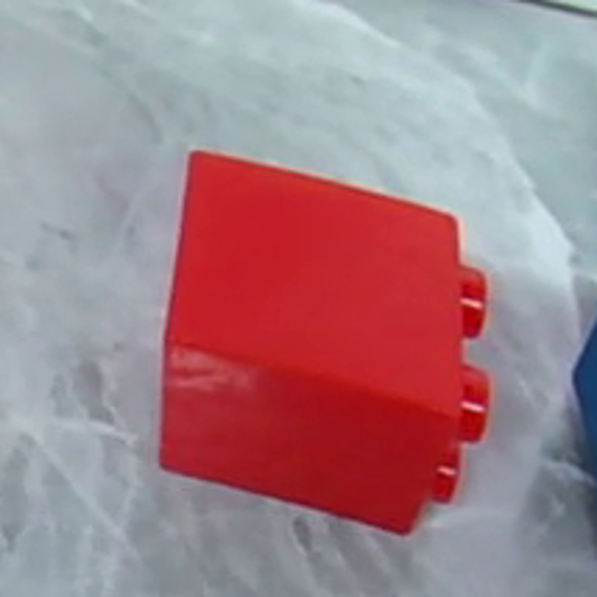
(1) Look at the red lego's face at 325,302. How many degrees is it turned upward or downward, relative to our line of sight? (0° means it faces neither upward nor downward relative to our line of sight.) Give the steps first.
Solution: Normal (right, down, forward): x=0.14, y=-0.58, z=-0.80
Result: 36° up.
